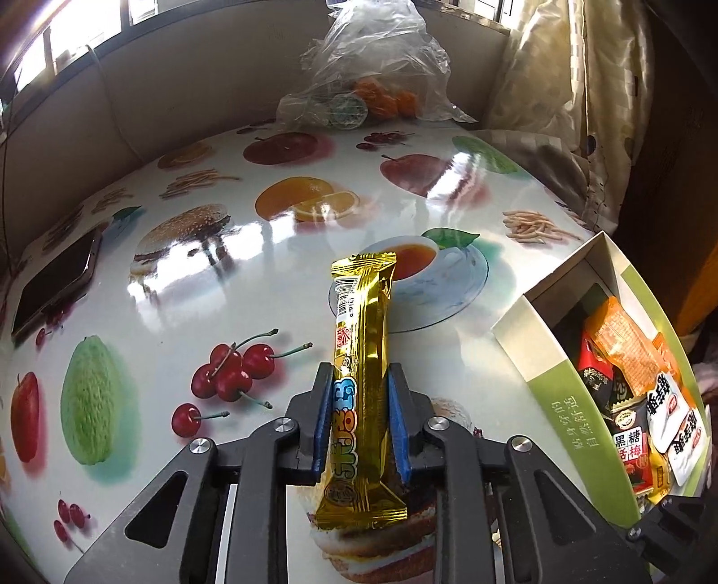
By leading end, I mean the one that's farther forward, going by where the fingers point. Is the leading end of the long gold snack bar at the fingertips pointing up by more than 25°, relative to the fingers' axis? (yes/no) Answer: yes
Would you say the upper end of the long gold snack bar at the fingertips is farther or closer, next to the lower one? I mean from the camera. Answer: farther
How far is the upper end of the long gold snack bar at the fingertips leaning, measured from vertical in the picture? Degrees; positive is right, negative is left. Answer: 1
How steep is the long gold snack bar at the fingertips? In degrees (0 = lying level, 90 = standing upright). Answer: 4°
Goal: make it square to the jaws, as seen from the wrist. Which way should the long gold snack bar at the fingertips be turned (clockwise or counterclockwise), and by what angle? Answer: turn it 2° counterclockwise
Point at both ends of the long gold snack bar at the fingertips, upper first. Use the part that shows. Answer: (x=364, y=252) and (x=357, y=530)
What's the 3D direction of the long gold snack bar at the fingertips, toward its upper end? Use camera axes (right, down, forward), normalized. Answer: (0.02, -0.86, 0.52)
